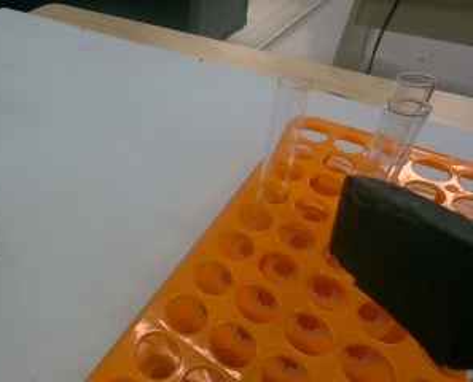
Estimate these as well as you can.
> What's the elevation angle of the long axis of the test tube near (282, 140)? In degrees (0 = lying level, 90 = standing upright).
85°
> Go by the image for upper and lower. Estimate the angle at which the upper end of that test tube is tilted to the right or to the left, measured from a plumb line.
to the left by 4°
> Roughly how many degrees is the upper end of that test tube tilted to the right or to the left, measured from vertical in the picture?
to the right by 12°
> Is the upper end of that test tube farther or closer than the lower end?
closer
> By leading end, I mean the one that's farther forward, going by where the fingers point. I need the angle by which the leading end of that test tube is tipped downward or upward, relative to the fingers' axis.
downward by 61°
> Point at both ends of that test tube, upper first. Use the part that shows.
(295, 73) and (269, 202)
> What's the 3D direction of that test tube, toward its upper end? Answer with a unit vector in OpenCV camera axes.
x=0.06, y=-0.67, z=-0.74
